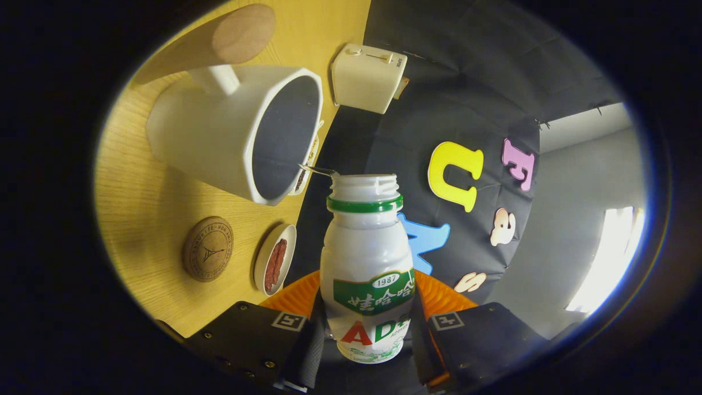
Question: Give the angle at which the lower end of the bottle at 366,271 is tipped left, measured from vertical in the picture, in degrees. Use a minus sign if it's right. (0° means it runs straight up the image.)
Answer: -4

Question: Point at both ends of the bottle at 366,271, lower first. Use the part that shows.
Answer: 374,363 and 360,173

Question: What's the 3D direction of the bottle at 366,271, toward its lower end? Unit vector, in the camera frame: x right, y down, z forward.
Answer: [0.04, 1.00, -0.04]

